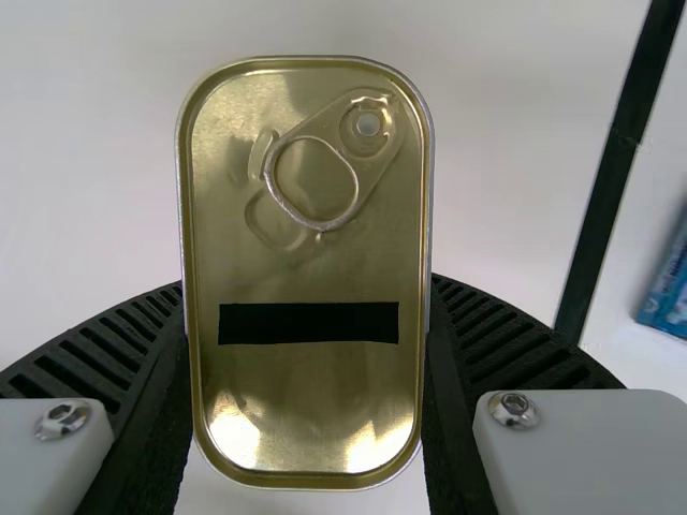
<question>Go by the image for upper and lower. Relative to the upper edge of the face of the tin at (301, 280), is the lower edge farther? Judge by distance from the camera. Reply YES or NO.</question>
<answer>YES</answer>
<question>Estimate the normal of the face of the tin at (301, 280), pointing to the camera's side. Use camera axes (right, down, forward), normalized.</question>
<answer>[-0.04, 0.10, -0.99]</answer>
